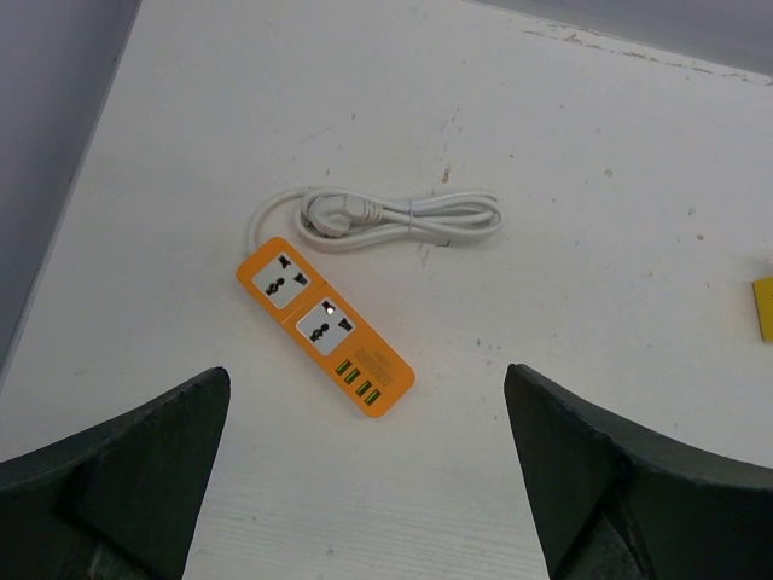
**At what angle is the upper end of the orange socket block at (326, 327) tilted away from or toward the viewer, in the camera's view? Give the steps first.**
Ends: upper (256, 251); lower (396, 401)
Axis, lower to upper (right, down, forward): x=-0.69, y=-0.72, z=0.09
Result: 7 deg away from the viewer

